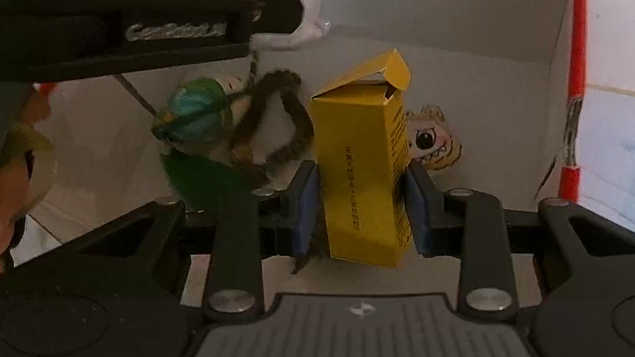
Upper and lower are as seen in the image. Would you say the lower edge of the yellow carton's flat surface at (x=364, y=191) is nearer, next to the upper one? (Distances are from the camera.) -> No
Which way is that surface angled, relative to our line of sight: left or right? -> Left
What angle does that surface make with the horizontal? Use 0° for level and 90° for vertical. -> 45°
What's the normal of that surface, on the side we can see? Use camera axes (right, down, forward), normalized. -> x=-0.40, y=0.41, z=-0.82
